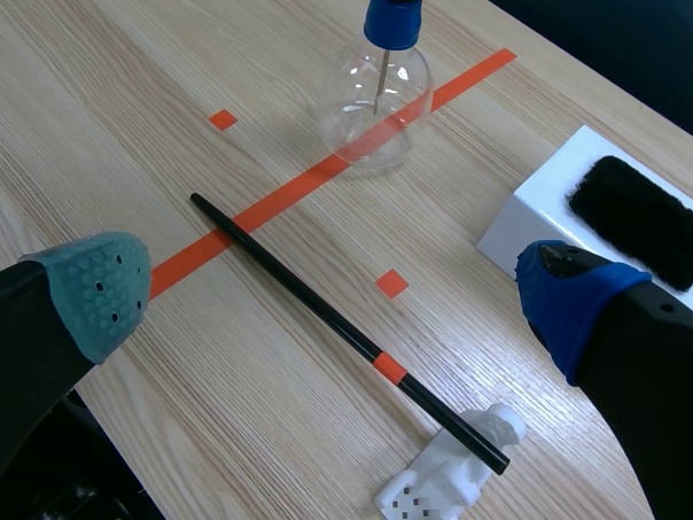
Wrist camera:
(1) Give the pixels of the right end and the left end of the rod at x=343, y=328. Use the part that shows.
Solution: x=505, y=468 and x=192, y=194
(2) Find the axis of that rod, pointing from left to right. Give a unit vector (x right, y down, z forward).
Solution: (0.72, 0.58, -0.38)
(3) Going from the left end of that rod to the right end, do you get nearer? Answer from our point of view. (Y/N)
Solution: Y
